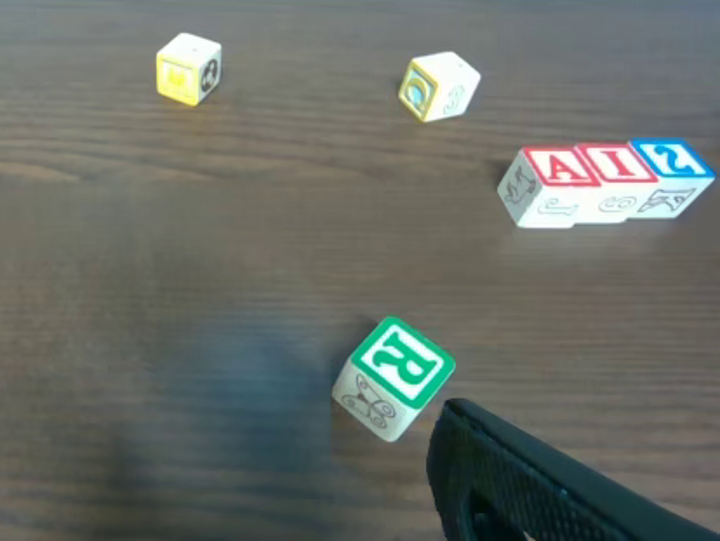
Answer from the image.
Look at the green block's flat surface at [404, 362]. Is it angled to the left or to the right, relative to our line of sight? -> right
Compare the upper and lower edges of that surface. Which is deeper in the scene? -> upper
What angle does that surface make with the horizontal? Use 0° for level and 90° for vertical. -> 2 degrees
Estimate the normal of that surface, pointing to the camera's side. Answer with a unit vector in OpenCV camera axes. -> [0.24, -0.60, -0.77]
